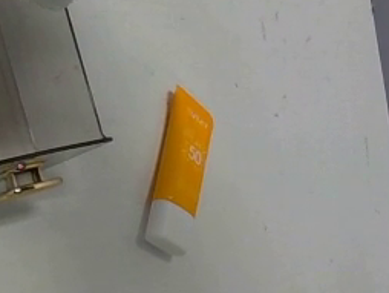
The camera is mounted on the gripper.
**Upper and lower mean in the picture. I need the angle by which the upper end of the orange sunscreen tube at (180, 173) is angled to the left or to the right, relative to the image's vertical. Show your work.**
Ends: upper (197, 88); lower (165, 253)
Result: right by 11°

